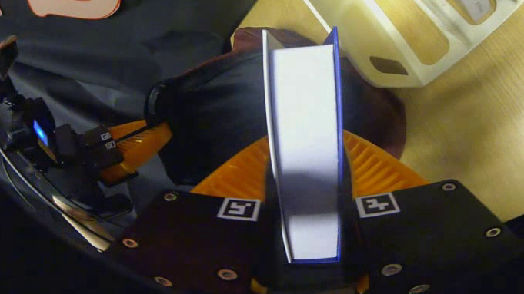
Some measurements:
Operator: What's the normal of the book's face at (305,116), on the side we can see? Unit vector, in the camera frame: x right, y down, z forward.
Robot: x=-0.30, y=0.33, z=-0.90
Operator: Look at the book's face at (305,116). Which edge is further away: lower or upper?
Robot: Lower
